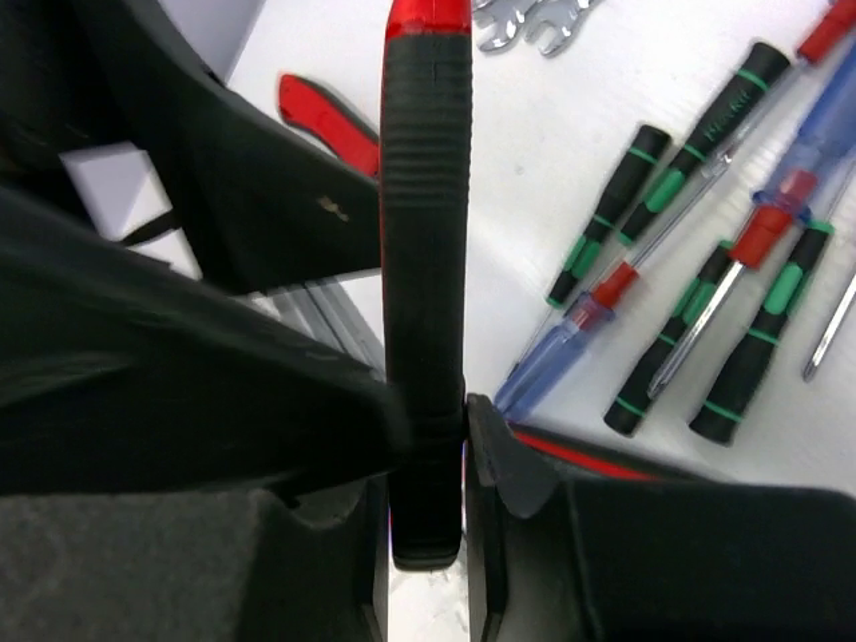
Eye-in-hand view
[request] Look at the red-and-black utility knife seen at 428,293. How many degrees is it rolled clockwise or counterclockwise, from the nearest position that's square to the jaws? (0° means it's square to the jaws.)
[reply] 1 deg counterclockwise.
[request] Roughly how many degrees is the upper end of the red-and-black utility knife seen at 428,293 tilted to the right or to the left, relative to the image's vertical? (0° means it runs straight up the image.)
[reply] 1 deg to the left.
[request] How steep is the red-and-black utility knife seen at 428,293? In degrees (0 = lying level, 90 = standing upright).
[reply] 18 deg.
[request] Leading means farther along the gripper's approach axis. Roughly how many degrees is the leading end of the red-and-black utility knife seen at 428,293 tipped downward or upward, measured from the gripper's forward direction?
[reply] 58 deg upward.
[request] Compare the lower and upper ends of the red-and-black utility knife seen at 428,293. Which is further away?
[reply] The lower end.
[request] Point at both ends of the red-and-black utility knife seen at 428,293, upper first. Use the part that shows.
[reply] 422,0 and 433,569
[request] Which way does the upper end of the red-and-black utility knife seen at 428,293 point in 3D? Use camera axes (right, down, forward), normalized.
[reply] [-0.02, -0.96, -0.27]
